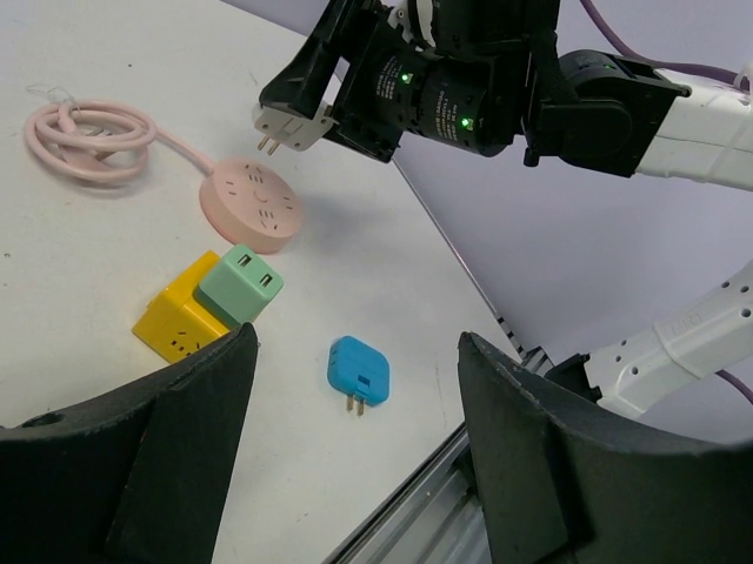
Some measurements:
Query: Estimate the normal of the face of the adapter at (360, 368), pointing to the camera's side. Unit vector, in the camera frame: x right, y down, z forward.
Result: (0.65, -0.50, -0.58)
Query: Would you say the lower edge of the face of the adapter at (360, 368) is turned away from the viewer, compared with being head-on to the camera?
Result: No.
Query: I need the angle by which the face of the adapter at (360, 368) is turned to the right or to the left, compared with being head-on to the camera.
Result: To the right by 43°.
